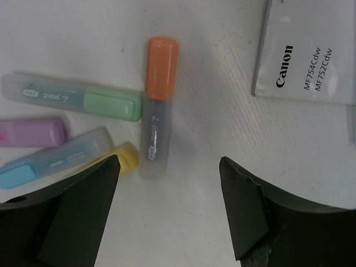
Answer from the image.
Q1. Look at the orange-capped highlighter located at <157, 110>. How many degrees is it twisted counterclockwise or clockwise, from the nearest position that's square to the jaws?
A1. 6 degrees CW.

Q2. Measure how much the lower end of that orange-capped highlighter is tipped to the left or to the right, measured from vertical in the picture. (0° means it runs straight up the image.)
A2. 4 degrees left.

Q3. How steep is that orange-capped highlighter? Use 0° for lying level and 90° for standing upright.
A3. 4 degrees.

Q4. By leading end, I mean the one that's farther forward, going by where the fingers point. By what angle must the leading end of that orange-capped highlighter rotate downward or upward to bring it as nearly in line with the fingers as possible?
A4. Turn it 62 degrees down.

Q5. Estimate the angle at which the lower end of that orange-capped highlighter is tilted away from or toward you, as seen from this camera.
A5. 18 degrees away.

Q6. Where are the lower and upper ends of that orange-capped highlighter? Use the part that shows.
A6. <152, 179> and <161, 36>

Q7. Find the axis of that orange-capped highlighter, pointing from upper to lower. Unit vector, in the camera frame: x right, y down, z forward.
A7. x=-0.10, y=0.92, z=0.37

